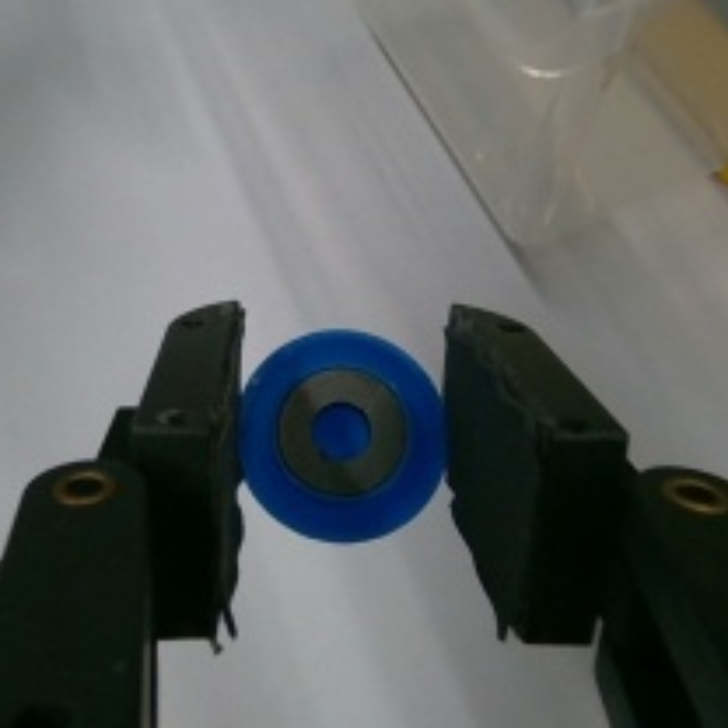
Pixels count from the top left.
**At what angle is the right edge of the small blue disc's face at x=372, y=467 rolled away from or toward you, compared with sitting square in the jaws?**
4 degrees toward

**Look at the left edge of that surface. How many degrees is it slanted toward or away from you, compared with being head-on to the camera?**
4 degrees toward

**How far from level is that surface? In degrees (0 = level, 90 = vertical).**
25 degrees

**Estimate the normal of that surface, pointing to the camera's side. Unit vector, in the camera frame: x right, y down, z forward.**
x=0.07, y=0.04, z=-1.00

